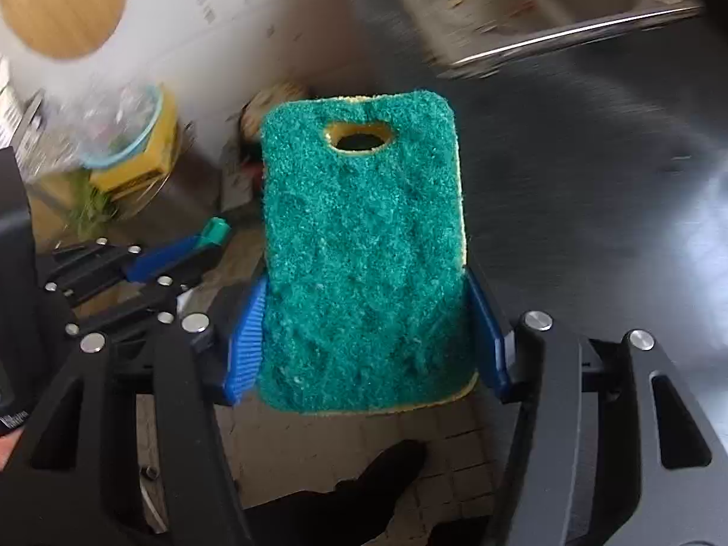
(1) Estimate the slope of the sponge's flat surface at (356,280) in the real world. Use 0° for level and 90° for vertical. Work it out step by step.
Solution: Normal (right, down, forward): (-0.01, -0.02, -1.00)
Up: (-0.25, -0.30, -0.92)
Result: 22 degrees.
